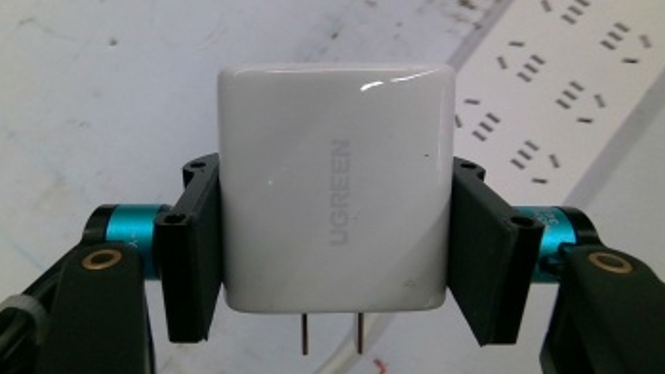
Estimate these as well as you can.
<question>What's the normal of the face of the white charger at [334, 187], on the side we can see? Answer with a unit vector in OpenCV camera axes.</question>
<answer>[0.08, 0.15, -0.99]</answer>
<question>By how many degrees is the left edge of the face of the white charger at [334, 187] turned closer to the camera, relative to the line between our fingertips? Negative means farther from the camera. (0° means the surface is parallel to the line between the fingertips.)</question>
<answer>-1</answer>
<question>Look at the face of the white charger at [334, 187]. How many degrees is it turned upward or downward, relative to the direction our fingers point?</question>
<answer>10° upward</answer>
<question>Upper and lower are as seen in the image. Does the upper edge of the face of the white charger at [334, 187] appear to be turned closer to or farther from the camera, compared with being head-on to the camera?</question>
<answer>closer to the camera</answer>
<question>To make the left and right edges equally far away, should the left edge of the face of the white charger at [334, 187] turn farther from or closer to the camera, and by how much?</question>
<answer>turn it 5° farther from the camera</answer>
